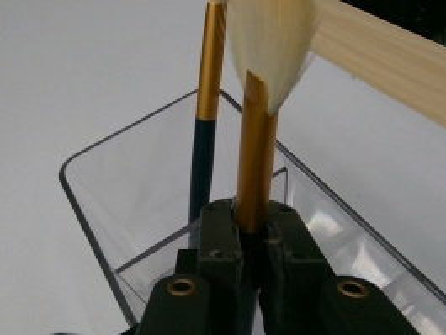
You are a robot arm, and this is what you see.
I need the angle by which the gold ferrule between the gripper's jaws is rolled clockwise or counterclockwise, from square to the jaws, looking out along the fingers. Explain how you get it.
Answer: Ends: lower column 252, row 233; upper column 261, row 71
Axis, upper to lower (right, down, forward): [-0.01, 0.95, 0.31]
Fingers: [-0.04, -0.22, 0.98]
Result: 0°.
